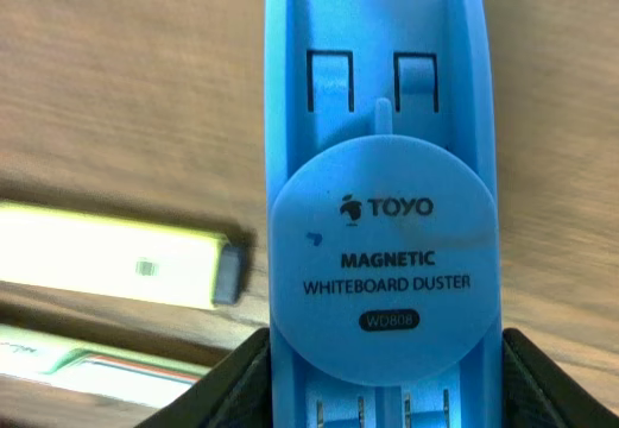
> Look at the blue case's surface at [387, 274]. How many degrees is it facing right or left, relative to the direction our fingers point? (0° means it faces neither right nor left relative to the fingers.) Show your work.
Normal (right, down, forward): (-0.09, -0.03, -1.00)
Fingers: (0.17, -0.44, 0.88)
Result: 6 degrees right.
